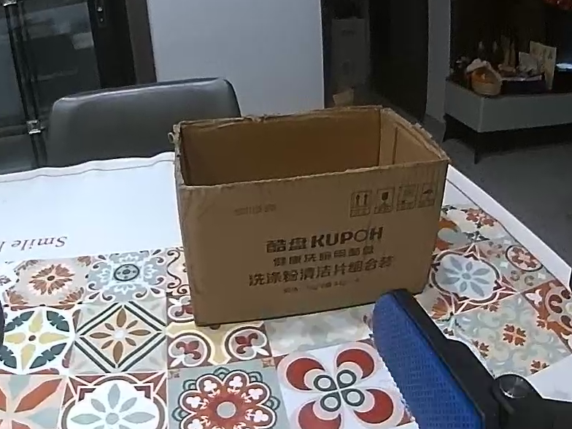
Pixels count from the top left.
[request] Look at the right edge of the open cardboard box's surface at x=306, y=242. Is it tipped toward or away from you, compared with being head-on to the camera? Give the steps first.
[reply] Normal (right, down, forward): [0.20, 0.53, -0.82]
Result: away
